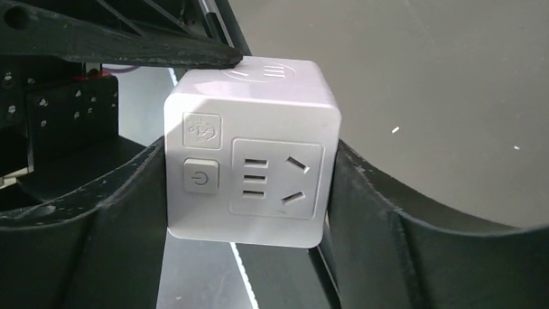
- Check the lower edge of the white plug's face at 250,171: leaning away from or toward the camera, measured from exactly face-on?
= away from the camera
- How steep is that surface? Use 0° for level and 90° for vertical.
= 43°
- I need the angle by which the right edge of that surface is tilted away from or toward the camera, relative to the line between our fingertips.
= toward the camera by 3°
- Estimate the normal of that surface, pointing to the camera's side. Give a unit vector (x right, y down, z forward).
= [0.00, 0.42, -0.91]
